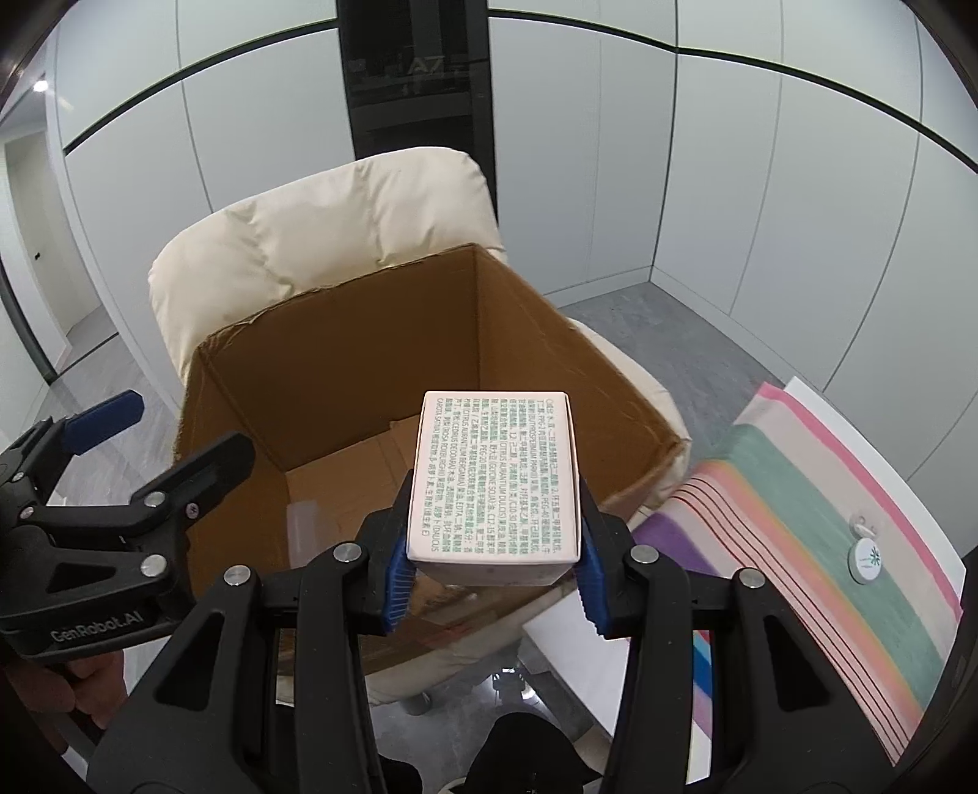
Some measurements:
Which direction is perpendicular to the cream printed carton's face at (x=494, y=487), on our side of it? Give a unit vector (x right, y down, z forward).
x=-0.04, y=-0.57, z=-0.82
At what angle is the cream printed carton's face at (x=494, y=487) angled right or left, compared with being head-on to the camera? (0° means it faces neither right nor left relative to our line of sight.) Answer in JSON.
{"direction": "left", "degrees": 2}
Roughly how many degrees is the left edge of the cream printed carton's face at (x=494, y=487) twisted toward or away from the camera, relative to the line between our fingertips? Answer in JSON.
{"direction": "away", "degrees": 3}
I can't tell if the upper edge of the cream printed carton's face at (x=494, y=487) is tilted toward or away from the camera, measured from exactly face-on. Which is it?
away
